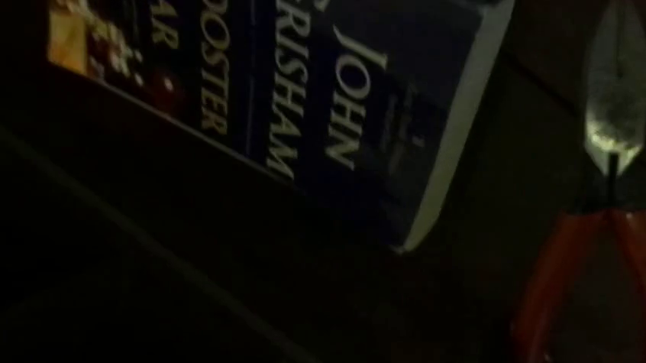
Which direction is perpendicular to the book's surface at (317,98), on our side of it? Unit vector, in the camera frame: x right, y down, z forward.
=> x=-0.60, y=0.37, z=-0.71
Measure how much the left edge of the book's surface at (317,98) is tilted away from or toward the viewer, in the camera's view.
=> 39° away from the viewer
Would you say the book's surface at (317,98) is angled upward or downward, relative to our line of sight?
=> downward
